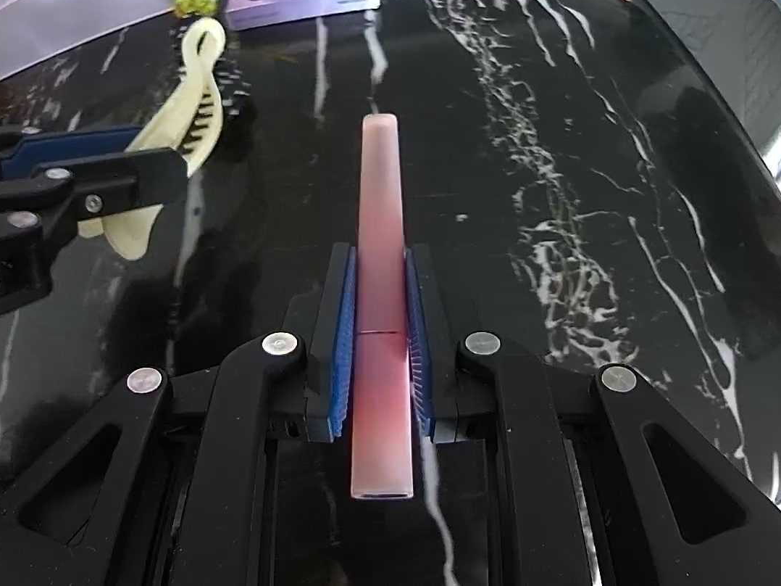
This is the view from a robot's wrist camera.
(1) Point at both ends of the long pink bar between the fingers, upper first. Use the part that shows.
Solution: <380, 114> and <383, 498>
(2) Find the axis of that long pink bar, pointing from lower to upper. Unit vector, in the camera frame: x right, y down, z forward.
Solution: [-0.02, -0.91, 0.42]
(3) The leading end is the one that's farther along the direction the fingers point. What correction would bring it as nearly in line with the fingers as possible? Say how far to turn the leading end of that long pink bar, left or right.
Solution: 0 degrees.
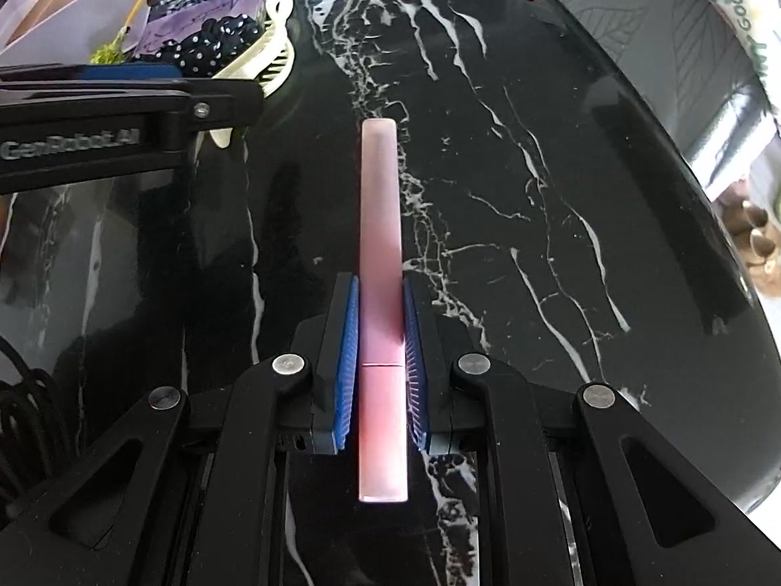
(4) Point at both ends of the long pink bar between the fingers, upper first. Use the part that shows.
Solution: <378, 119> and <384, 501>
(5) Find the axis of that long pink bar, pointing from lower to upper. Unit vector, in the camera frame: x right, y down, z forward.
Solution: [-0.02, -0.95, 0.30]
